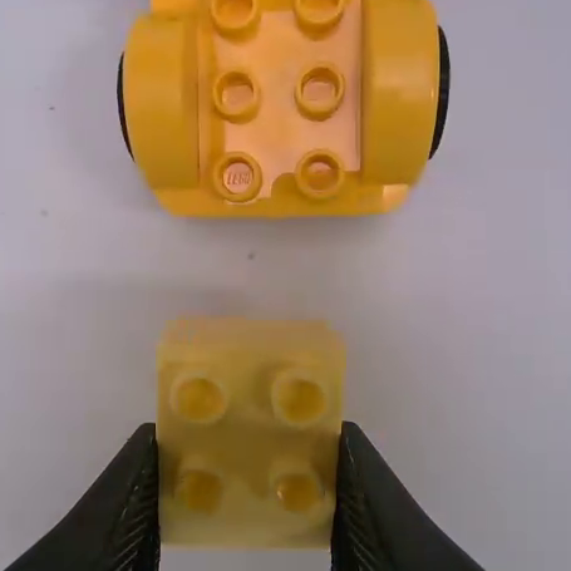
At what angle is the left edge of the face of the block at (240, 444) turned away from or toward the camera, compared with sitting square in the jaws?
Away from the camera by 3 degrees
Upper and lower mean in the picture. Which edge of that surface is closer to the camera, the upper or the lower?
The upper edge
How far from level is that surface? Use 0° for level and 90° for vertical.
4 degrees
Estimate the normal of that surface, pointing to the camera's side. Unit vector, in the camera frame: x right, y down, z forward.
(0.04, 0.10, -0.99)
